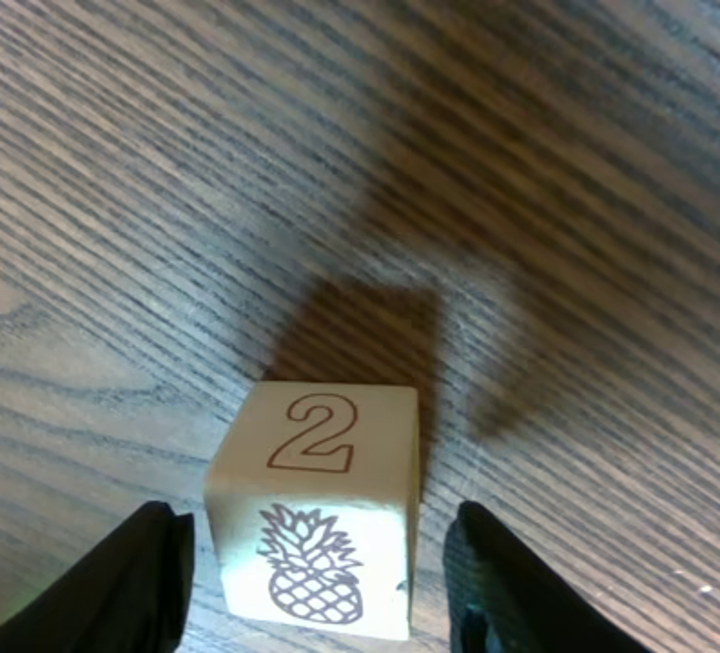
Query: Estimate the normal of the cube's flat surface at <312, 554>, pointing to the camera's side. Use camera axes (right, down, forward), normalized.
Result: (-0.12, 0.42, -0.90)
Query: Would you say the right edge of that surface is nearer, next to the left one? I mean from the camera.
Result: Yes.
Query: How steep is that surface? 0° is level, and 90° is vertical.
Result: 2°.
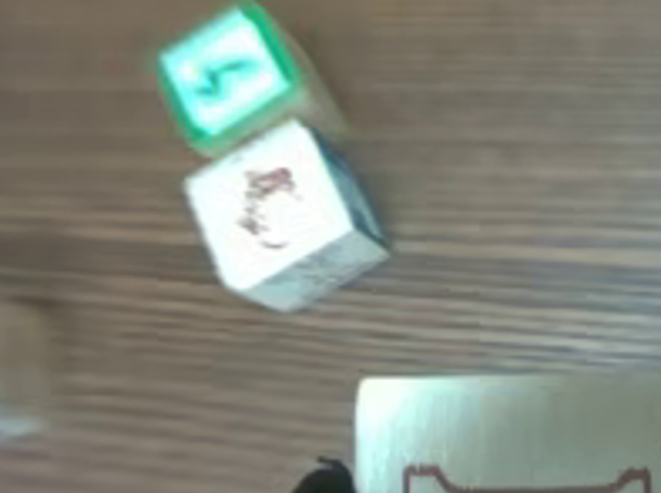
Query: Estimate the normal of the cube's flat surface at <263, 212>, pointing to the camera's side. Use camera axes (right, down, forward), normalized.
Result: (-0.37, -0.20, -0.91)
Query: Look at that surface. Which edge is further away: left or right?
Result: Left.
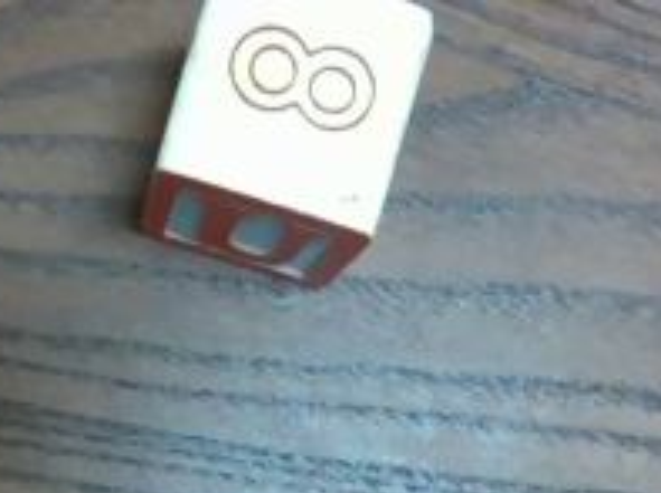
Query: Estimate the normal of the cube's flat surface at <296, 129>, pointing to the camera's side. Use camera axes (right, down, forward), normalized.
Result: (0.22, -0.22, -0.95)
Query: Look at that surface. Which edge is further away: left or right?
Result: Right.
